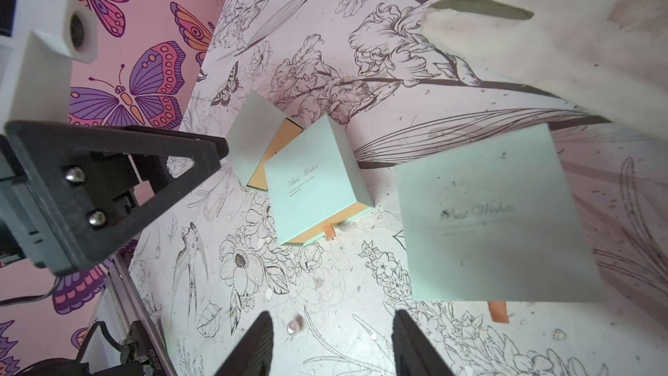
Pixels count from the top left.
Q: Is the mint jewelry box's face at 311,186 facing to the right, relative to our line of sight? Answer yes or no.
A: no
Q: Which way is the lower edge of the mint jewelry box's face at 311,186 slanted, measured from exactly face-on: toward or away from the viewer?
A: toward
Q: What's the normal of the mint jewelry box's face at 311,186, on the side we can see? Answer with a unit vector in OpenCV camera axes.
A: [-0.54, -0.21, -0.82]
